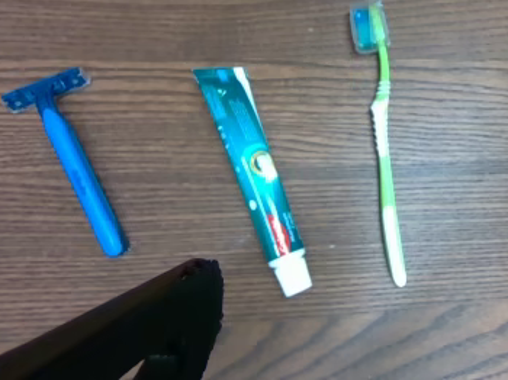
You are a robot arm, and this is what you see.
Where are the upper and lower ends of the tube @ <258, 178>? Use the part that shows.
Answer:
<217, 63> and <299, 292>
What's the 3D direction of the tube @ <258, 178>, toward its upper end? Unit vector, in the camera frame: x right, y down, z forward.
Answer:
(-0.33, -0.93, 0.18)
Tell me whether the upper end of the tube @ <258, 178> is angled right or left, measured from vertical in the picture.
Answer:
left
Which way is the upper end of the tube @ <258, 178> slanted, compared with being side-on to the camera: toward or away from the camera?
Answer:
away from the camera
